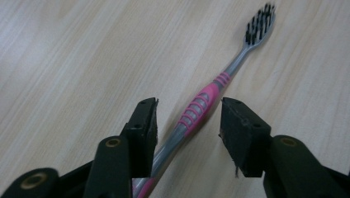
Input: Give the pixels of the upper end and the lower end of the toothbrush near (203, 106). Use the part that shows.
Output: (277, 7) and (134, 197)
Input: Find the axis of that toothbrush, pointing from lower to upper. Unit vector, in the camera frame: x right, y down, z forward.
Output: (0.61, -0.79, 0.11)
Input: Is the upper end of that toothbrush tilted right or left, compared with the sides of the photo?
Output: right
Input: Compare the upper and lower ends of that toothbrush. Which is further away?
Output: upper
